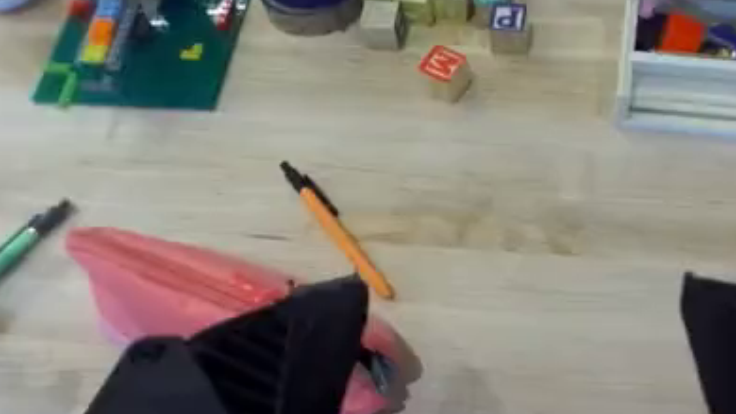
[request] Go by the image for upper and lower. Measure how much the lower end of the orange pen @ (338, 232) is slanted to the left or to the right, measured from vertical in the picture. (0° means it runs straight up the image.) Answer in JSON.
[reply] {"direction": "right", "degrees": 37}
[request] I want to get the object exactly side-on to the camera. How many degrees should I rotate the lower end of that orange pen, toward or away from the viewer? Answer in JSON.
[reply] {"turn": "away", "degrees": 30}
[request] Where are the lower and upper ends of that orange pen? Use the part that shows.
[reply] (389, 300) and (285, 161)
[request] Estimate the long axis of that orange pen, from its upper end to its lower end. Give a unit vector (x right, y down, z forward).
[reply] [0.53, 0.69, -0.49]
